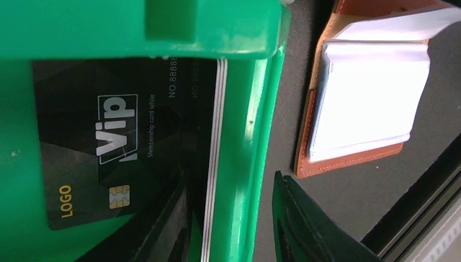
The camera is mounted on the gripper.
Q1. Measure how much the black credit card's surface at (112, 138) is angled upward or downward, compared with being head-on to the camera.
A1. downward by 26°

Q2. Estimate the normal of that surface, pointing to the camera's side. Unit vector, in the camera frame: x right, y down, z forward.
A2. (0.40, 0.41, -0.82)

